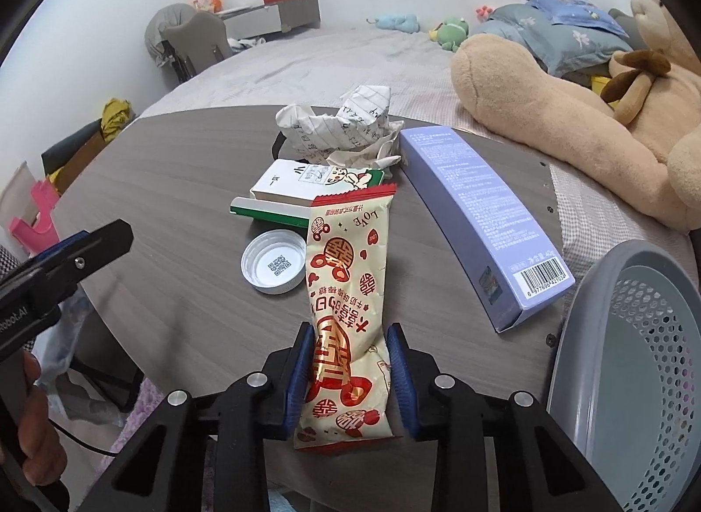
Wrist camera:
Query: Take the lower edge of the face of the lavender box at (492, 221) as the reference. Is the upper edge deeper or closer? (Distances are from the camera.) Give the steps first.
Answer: Normal (right, down, forward): (-0.08, -0.56, -0.82)
Result: Deeper
